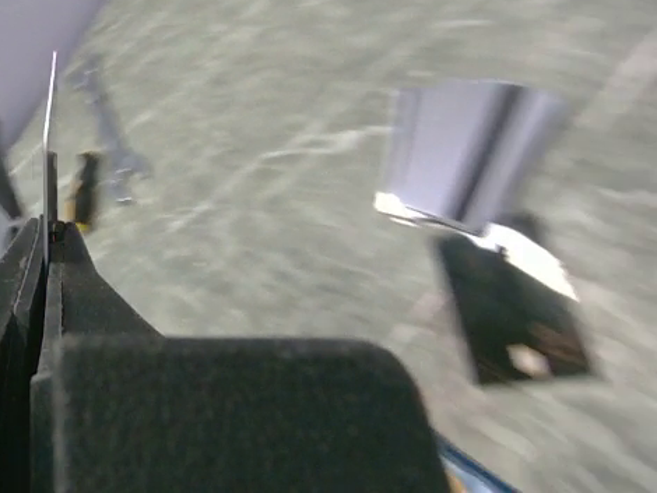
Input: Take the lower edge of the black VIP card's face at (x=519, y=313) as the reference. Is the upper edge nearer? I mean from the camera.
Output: no
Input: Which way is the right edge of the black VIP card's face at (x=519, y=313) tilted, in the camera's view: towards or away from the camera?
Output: towards
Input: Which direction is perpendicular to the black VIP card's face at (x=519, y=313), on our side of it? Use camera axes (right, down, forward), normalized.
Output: x=-0.47, y=-0.24, z=-0.85
